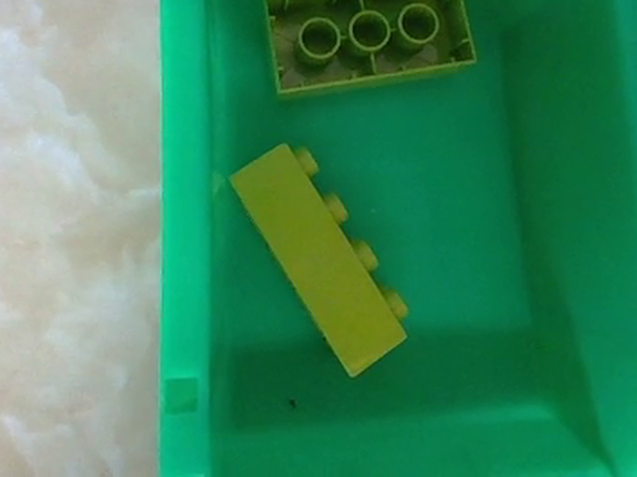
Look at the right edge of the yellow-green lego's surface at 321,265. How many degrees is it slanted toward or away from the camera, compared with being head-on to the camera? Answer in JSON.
{"direction": "away", "degrees": 6}

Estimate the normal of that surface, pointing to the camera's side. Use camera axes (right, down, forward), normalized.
(0.11, 0.02, -0.99)

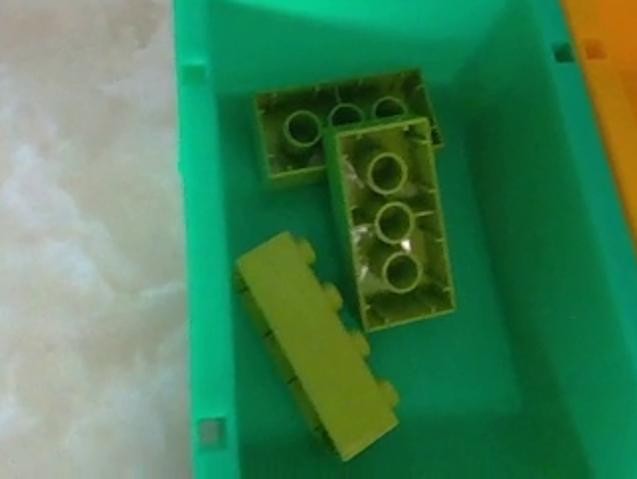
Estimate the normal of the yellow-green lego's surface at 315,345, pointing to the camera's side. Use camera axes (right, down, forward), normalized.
(0.14, -0.21, -0.97)

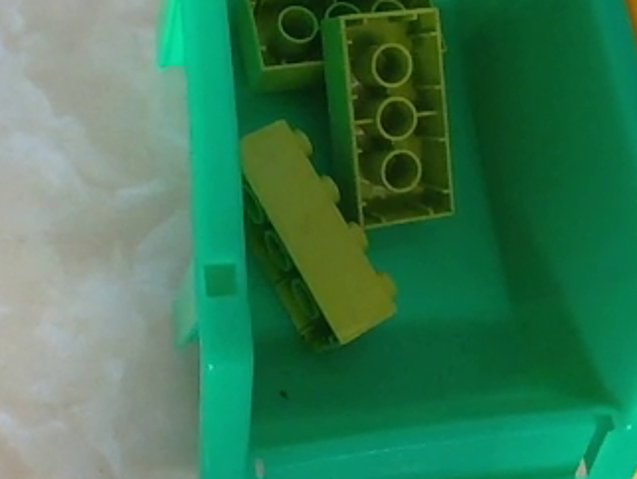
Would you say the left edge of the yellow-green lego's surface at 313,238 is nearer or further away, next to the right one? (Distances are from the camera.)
Nearer

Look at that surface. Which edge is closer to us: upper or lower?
The lower edge

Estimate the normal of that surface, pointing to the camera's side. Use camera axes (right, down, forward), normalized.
(0.24, -0.24, -0.94)

